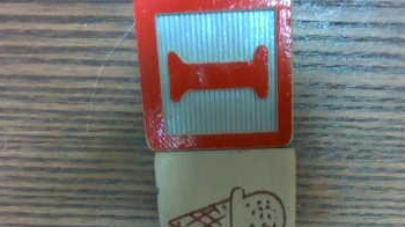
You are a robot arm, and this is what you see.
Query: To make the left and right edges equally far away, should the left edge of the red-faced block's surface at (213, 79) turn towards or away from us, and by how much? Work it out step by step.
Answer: Normal (right, down, forward): [-0.11, 0.03, -0.99]
Result: turn it towards us by 5°
